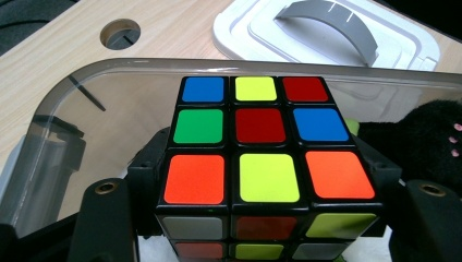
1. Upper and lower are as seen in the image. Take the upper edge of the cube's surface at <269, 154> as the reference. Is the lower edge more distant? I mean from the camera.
No.
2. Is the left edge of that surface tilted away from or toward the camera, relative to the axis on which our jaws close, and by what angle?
Away by 1 degree.
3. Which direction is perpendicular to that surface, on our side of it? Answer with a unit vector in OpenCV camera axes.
x=-0.02, y=-0.63, z=-0.78
